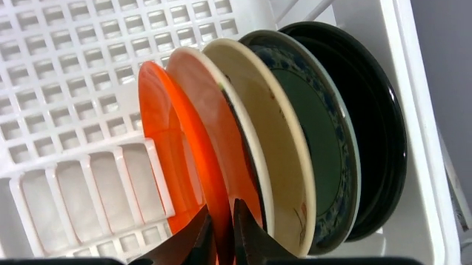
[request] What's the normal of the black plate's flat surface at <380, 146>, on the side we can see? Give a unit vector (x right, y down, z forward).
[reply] (-0.58, 0.11, -0.81)
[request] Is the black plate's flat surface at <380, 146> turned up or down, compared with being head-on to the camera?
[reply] Down.
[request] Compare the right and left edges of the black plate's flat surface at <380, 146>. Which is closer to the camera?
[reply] Right.
